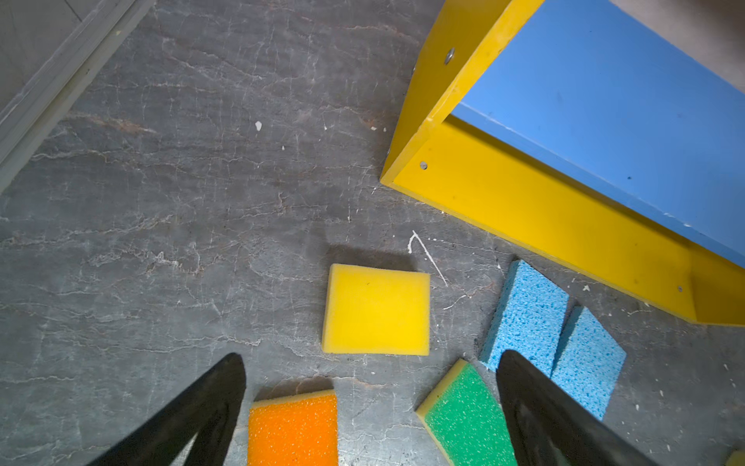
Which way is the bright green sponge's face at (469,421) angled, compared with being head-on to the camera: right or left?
Right

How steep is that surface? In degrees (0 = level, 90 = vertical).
1°

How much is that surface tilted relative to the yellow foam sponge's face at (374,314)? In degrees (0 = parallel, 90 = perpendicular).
2°

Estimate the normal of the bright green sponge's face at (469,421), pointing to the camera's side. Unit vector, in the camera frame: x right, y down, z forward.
[0.27, -0.23, -0.93]

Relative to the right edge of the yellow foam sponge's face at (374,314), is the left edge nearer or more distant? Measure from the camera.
Nearer

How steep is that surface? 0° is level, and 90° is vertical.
1°

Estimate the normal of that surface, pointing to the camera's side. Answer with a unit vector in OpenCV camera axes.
[0.27, -0.20, -0.94]

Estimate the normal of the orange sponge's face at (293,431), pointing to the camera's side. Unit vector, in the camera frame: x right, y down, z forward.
[0.27, -0.22, -0.94]

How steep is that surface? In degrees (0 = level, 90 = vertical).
0°

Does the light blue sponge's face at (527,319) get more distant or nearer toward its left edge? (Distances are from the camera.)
Nearer

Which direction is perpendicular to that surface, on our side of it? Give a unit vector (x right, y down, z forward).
[0.27, -0.21, -0.94]

